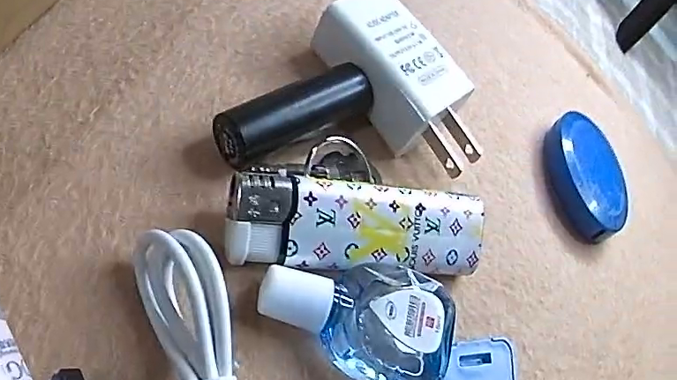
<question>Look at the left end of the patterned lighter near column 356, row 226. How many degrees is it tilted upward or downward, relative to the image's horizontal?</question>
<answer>6° up</answer>
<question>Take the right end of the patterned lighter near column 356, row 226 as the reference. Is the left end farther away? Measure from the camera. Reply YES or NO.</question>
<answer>NO</answer>
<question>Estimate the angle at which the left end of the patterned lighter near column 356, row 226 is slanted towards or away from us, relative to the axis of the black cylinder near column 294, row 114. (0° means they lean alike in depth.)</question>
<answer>8° away</answer>
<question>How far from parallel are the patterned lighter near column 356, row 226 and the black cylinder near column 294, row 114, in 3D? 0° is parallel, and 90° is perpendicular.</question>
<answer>29°</answer>
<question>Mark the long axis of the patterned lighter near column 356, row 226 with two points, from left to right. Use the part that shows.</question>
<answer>column 226, row 214 and column 482, row 240</answer>
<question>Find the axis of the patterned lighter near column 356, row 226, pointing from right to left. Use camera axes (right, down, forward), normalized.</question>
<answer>[-0.91, -0.08, -0.41]</answer>
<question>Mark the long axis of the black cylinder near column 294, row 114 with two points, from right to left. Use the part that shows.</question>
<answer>column 369, row 82 and column 218, row 147</answer>
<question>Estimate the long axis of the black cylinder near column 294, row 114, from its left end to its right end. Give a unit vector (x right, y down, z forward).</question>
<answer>[0.74, -0.37, 0.56]</answer>
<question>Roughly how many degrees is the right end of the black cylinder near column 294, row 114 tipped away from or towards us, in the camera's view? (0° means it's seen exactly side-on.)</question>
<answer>34° away</answer>
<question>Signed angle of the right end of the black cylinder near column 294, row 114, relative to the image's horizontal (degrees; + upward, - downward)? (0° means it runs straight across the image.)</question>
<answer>23</answer>
